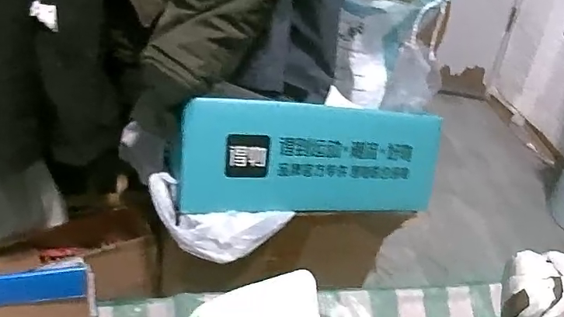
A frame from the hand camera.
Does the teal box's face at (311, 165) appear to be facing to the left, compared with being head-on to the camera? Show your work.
Normal (right, down, forward): x=0.33, y=0.27, z=-0.91
Result: No.
